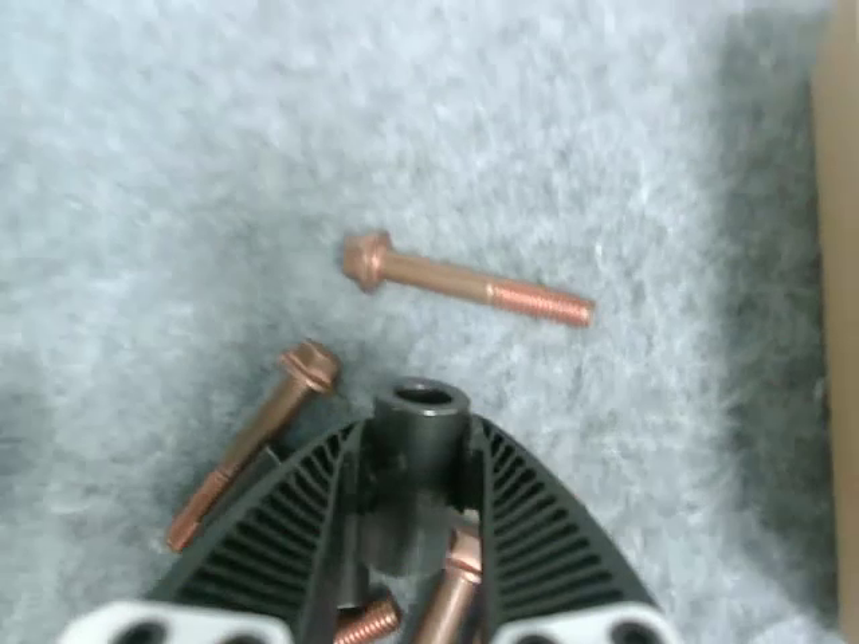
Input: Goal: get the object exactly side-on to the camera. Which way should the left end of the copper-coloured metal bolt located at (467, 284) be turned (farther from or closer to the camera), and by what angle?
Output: Turn it 12° closer to the camera
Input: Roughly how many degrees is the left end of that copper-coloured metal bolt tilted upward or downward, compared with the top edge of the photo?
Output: 14° up
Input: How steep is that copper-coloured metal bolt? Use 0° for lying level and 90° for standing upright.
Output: 5°
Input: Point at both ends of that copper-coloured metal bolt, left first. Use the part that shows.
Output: (342, 252) and (592, 315)
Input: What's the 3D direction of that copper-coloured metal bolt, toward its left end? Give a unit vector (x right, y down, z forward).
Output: (-0.94, -0.25, 0.24)
